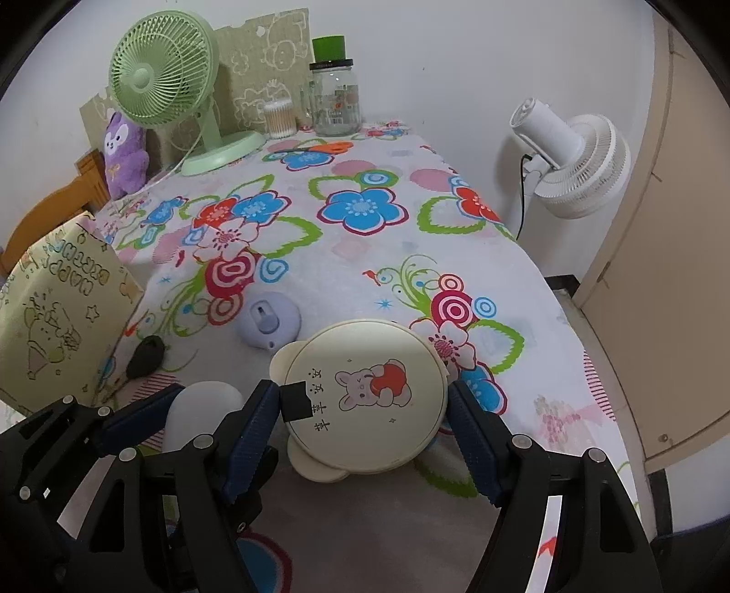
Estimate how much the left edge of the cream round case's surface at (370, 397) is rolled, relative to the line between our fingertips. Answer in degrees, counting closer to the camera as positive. -5
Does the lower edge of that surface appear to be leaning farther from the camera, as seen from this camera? no
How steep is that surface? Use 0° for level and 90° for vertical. 1 deg
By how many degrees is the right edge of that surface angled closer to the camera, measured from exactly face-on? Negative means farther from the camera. 3
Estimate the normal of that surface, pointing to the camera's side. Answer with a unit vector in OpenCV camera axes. (-0.07, -0.65, -0.76)
